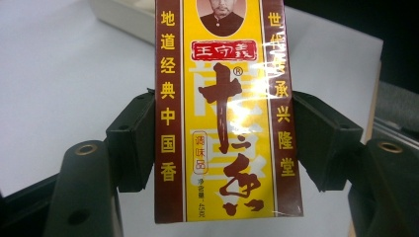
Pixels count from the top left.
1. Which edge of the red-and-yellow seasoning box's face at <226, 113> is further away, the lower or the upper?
Upper.
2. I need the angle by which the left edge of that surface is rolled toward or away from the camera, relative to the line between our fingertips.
Toward by 3°.
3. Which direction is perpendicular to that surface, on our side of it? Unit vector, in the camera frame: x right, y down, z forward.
x=0.06, y=-0.17, z=-0.98
